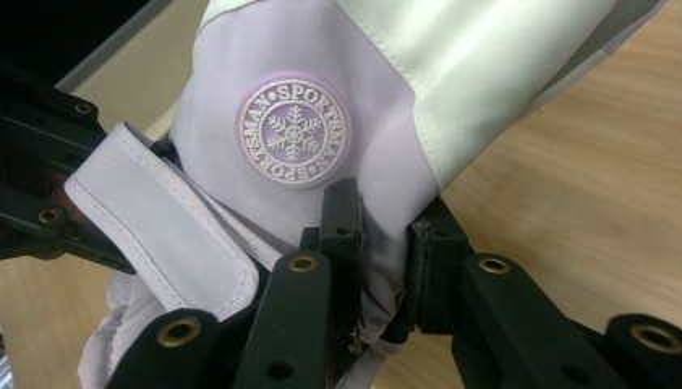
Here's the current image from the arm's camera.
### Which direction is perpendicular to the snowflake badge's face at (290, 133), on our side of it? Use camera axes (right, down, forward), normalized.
[0.04, 0.25, -0.97]

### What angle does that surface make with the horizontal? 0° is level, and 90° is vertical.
49°.

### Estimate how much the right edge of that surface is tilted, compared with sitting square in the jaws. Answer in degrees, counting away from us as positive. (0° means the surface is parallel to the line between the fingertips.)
2

